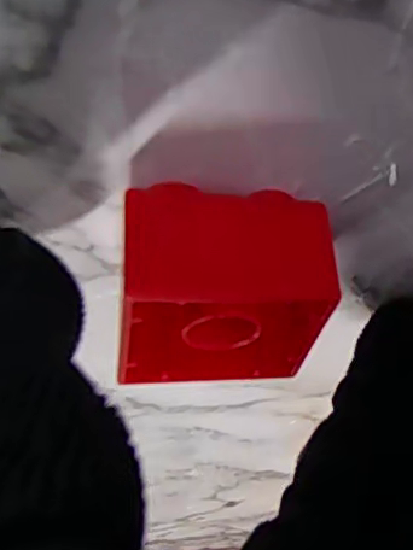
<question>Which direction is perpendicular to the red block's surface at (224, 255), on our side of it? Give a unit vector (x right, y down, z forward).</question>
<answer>(0.12, -0.56, -0.82)</answer>
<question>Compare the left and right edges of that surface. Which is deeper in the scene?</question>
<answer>right</answer>
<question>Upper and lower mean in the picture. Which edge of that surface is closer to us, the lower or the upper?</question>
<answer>lower</answer>
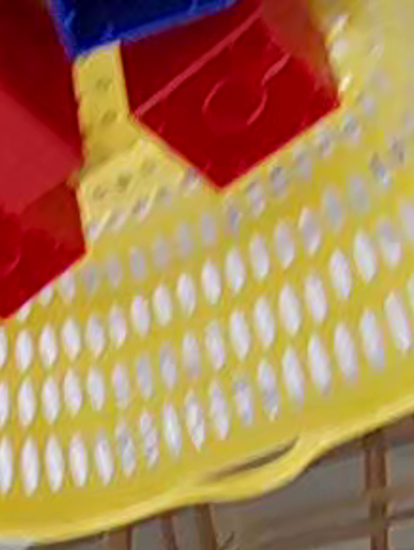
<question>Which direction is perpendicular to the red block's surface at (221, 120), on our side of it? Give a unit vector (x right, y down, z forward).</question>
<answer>(0.21, 0.76, -0.61)</answer>
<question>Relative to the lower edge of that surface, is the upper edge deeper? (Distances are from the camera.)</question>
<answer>no</answer>
